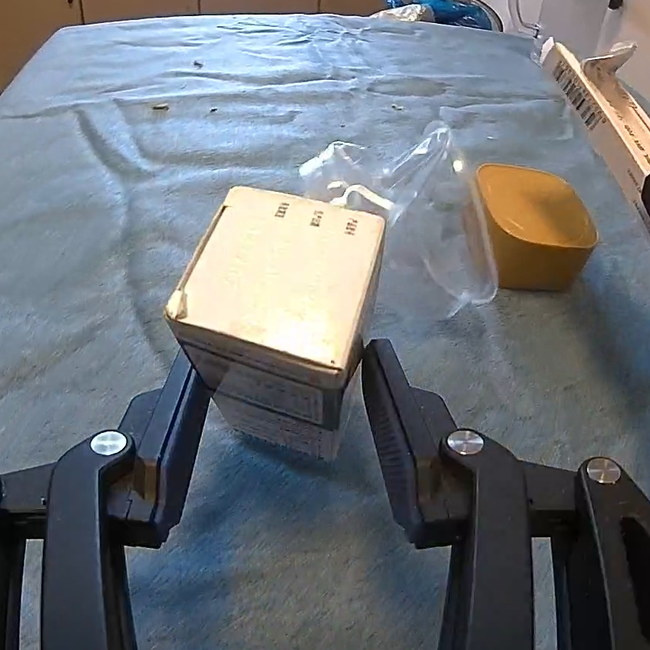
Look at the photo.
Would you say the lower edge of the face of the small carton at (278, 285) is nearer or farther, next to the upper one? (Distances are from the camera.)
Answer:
Nearer
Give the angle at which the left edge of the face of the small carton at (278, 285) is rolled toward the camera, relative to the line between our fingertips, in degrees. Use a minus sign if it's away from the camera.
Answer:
-6
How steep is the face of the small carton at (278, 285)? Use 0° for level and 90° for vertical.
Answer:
14 degrees
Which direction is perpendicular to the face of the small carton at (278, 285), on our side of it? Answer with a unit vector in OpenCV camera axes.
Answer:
(-0.01, -0.43, -0.90)
